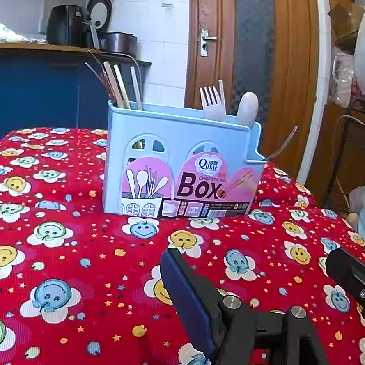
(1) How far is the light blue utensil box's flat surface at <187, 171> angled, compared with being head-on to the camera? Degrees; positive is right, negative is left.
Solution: 21
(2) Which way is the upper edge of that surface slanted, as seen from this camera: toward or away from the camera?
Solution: toward
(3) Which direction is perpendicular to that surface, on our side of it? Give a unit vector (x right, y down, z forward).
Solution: (0.31, 0.44, -0.84)
